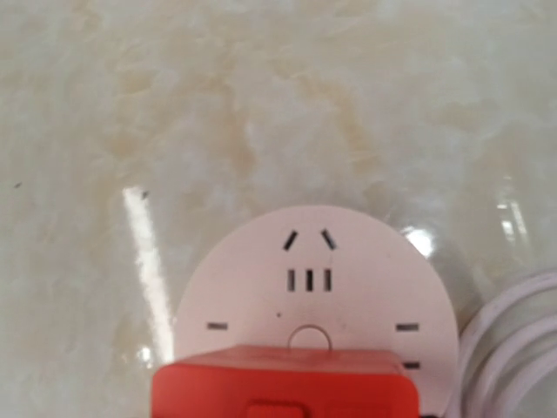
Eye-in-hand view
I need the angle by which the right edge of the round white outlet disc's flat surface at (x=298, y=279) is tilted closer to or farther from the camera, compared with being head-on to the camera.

8 deg closer

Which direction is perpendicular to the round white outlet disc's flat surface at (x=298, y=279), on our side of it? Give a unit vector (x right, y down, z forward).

x=-0.18, y=-0.21, z=-0.96

